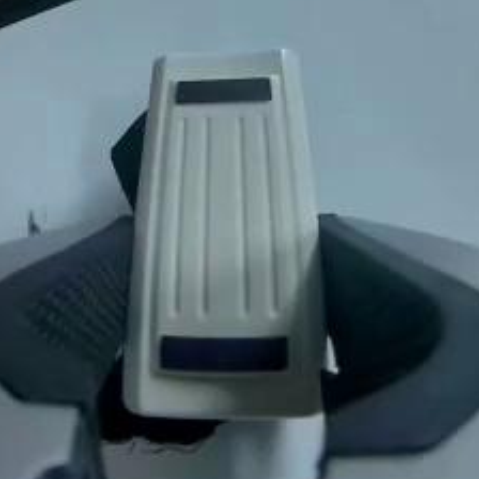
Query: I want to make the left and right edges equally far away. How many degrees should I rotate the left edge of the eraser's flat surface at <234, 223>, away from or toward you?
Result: Turn it 2° toward me.
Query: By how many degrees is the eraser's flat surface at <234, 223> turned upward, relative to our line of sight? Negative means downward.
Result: 4
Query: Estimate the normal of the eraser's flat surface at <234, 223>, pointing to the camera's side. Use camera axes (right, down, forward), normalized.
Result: [-0.02, -0.03, -1.00]
